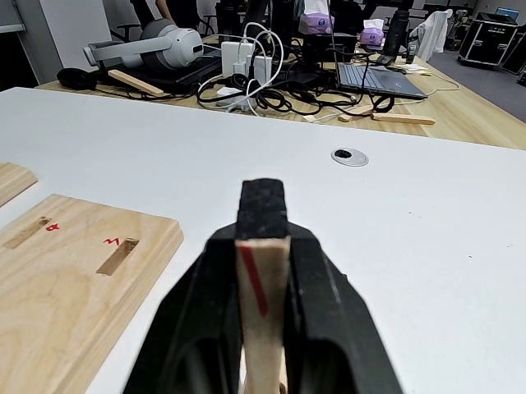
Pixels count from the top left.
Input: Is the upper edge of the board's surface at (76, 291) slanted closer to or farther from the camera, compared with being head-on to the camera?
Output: Farther.
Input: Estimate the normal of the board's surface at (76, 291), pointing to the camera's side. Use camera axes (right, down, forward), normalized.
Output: x=0.07, y=-0.78, z=-0.62
